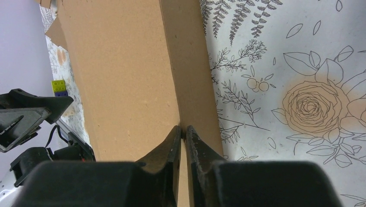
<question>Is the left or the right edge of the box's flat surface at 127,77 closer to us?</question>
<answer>right</answer>
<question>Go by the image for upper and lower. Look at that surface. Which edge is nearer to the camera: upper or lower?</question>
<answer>upper</answer>
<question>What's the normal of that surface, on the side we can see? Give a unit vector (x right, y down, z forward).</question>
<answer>x=-0.68, y=0.19, z=-0.71</answer>
